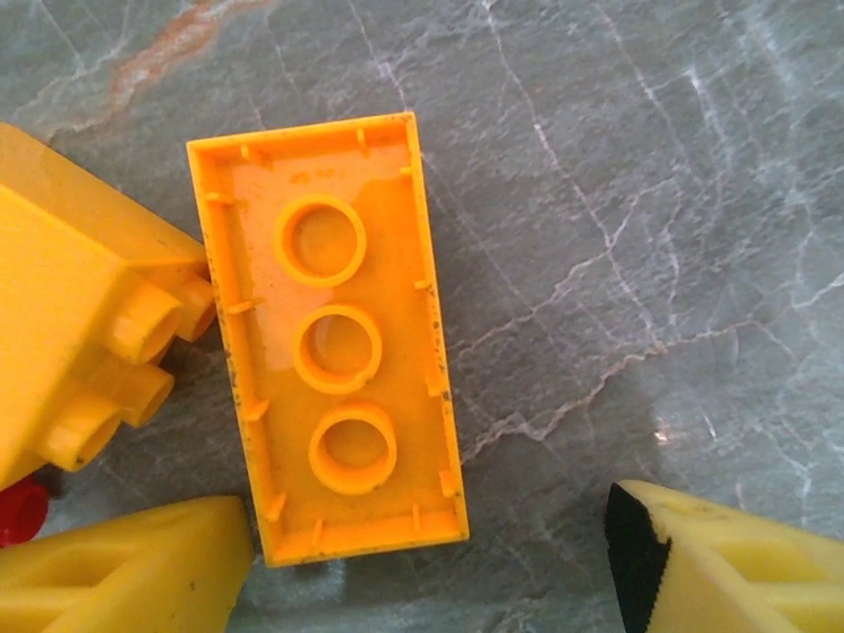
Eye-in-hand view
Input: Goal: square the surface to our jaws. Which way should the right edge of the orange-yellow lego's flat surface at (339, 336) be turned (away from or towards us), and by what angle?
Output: turn it 4° towards us
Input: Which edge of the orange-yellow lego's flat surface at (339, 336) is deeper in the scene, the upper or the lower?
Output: the lower edge
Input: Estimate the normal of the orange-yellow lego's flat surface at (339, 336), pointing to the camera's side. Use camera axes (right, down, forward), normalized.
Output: [0.06, 0.12, -0.99]
